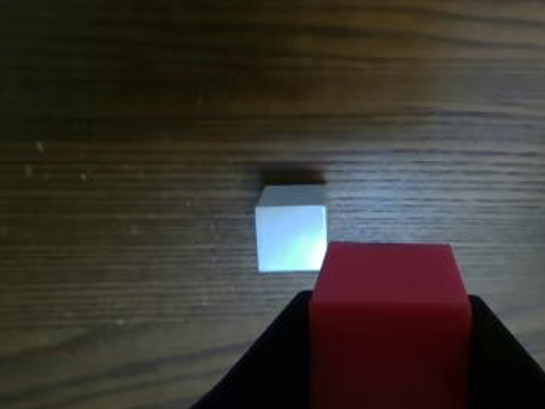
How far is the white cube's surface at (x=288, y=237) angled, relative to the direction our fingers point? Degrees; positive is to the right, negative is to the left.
9
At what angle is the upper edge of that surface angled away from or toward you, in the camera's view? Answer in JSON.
{"direction": "toward", "degrees": 14}
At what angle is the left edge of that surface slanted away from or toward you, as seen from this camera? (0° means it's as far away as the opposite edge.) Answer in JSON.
{"direction": "away", "degrees": 4}
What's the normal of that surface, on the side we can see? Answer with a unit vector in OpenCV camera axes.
x=-0.09, y=0.18, z=-0.98
